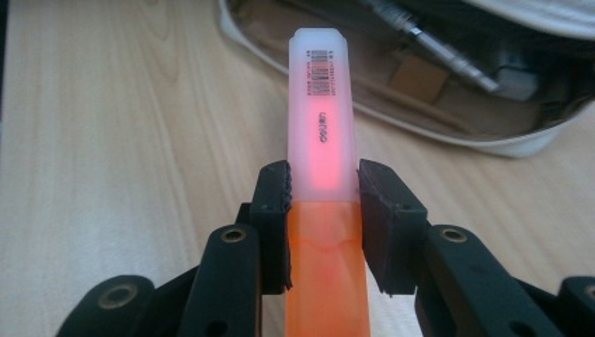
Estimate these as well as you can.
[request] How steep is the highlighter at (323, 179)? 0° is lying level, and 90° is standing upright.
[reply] 1°
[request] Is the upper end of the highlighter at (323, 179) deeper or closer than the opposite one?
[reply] deeper
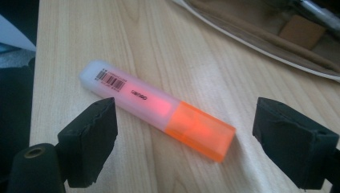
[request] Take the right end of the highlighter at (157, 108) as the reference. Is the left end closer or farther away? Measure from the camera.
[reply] farther away
